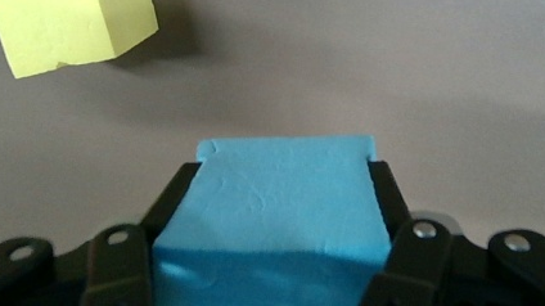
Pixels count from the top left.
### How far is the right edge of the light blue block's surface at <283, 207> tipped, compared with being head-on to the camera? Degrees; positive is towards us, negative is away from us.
3

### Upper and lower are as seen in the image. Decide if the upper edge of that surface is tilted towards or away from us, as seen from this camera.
away

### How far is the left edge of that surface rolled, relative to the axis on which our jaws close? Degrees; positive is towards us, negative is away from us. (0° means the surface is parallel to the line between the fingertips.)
0

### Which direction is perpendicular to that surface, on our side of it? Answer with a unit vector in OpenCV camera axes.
[-0.04, -0.88, -0.47]

